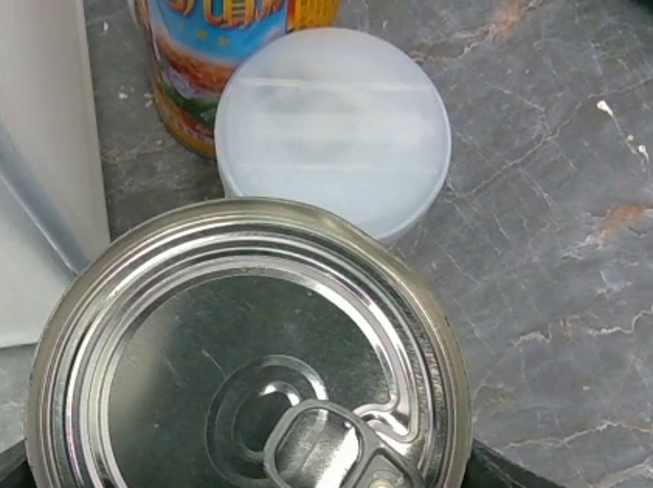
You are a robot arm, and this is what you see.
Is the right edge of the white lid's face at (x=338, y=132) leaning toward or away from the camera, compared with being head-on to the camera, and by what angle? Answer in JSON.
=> {"direction": "away", "degrees": 9}
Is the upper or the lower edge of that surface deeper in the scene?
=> The upper edge.
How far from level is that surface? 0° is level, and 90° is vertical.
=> 2 degrees.
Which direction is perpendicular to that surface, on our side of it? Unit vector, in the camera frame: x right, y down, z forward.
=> (0.13, -0.36, -0.93)
